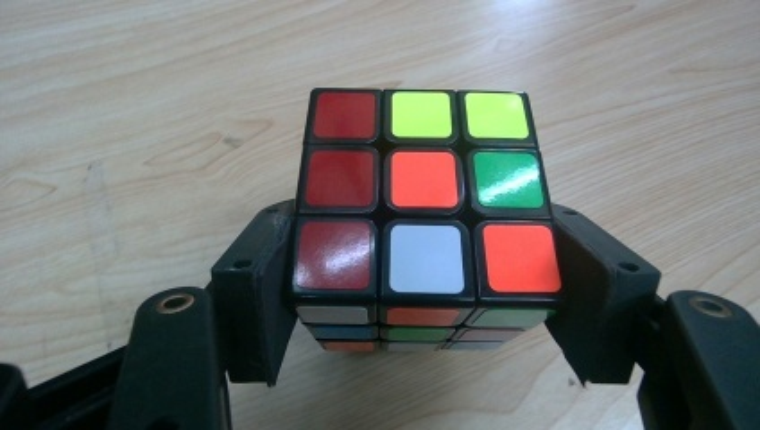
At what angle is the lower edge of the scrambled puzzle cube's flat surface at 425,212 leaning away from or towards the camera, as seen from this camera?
26 degrees towards
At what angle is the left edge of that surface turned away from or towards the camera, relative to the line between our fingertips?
0 degrees
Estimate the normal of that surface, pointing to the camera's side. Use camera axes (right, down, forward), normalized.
(0.00, -0.43, -0.90)
